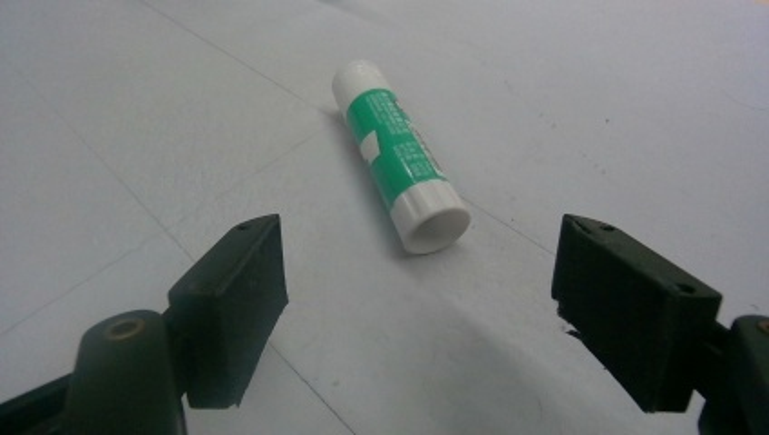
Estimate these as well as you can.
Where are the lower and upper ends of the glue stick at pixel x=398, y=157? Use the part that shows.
x=446, y=246 and x=349, y=63
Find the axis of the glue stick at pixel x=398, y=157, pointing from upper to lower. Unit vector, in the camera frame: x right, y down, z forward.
x=0.34, y=0.77, z=-0.54
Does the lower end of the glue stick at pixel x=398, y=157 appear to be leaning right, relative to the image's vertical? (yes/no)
Yes
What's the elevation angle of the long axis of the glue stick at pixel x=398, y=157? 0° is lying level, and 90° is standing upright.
2 degrees
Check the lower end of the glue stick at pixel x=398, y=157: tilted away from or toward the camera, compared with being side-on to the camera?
Toward the camera
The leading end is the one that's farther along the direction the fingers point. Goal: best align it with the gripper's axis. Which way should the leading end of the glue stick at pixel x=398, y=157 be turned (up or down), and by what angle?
Turn it 37 degrees down
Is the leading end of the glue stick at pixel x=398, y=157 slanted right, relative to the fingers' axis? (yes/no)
No
